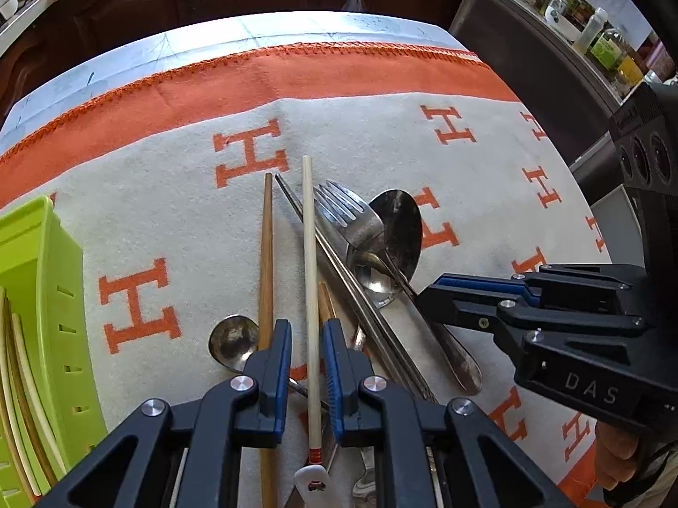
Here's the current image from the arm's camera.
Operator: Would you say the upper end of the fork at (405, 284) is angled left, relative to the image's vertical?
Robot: yes
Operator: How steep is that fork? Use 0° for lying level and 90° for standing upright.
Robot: 7 deg
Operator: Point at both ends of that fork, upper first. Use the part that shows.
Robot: (321, 182) and (480, 390)
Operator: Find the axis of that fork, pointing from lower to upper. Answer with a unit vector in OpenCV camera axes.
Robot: x=-0.63, y=-0.78, z=0.02
